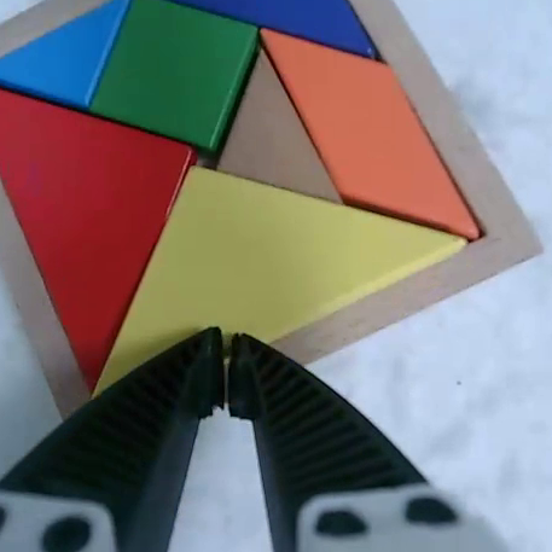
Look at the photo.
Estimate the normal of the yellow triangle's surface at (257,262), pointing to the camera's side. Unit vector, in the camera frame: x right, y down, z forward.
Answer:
(-0.05, -0.10, -0.99)
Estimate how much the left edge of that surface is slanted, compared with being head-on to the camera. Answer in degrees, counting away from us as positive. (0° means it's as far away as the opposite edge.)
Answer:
5
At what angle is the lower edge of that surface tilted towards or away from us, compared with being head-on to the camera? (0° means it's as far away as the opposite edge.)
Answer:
7° towards.
